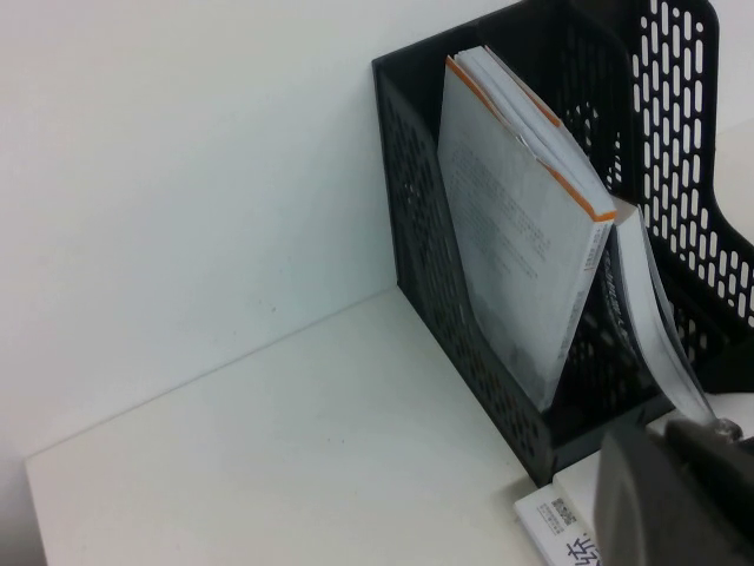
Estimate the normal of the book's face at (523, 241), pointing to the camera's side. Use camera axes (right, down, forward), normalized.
x=-0.90, y=0.35, z=-0.26
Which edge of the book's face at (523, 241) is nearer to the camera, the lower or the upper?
upper
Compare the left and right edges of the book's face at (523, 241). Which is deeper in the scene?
left
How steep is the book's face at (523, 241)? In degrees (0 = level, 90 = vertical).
86 deg
